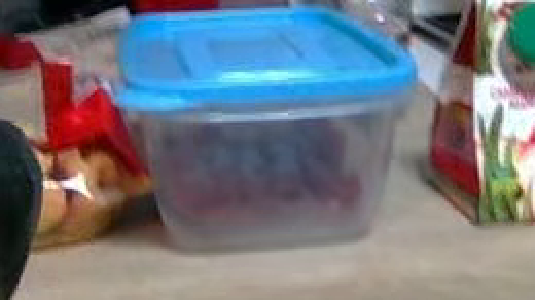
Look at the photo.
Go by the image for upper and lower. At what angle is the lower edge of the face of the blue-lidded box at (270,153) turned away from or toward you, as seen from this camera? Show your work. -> Normal (right, down, forward): (0.13, 0.54, -0.83)
Result: Away by 33 degrees.
